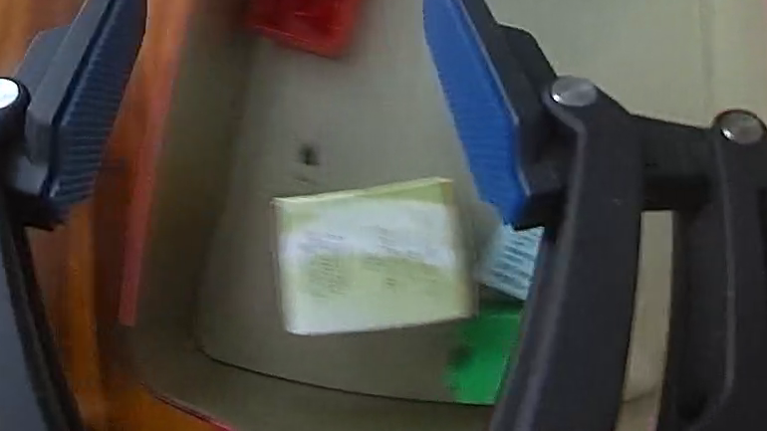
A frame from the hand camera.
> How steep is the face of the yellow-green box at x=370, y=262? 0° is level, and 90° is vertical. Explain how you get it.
Normal (right, down, forward): [-0.10, 0.05, -0.99]
Up: [-0.11, 0.04, -0.99]
Result: 1°
